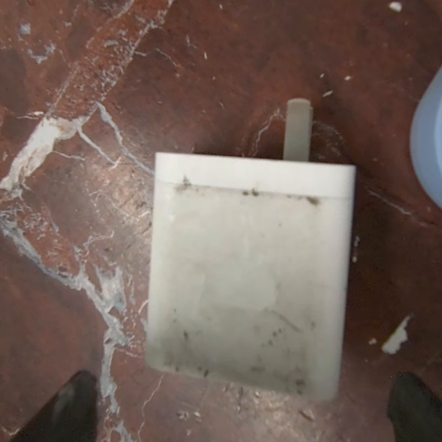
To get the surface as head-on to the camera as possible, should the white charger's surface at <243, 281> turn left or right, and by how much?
turn it 11° right
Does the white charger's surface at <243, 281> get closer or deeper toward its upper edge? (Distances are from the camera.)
closer
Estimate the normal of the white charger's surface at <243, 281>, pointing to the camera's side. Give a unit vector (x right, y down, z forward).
x=-0.25, y=0.14, z=-0.96
